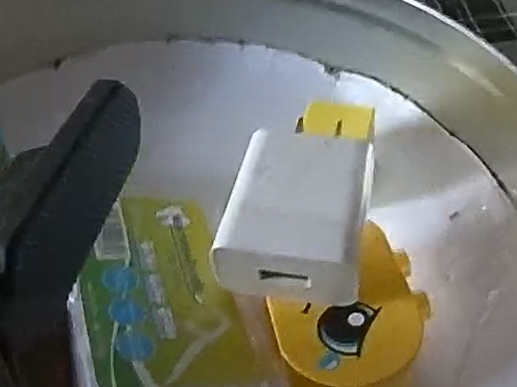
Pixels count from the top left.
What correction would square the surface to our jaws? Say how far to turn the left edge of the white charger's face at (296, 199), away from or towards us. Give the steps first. Normal (right, down, forward): (-0.07, -0.67, -0.74)
Line between the fingertips: (0.99, 0.03, -0.14)
Result: turn it 1 degree away from us
